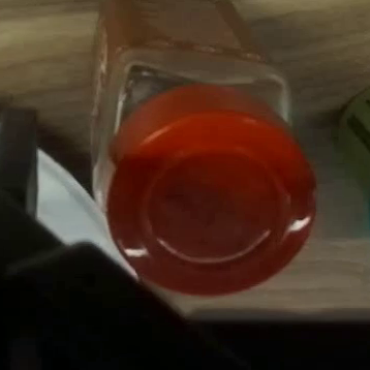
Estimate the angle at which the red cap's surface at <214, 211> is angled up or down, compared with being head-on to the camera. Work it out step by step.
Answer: Normal (right, down, forward): x=0.12, y=0.49, z=-0.86
Result: 32° down
